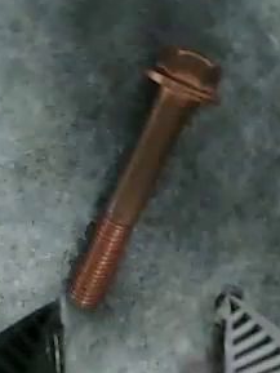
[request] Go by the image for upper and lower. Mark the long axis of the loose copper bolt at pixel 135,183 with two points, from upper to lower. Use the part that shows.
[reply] 196,53 and 77,306
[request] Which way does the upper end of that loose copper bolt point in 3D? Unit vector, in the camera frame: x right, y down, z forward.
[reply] x=0.41, y=-0.87, z=-0.27
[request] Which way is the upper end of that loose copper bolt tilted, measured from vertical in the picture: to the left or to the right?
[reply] To the right
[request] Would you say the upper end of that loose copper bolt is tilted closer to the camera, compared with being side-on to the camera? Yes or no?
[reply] Yes
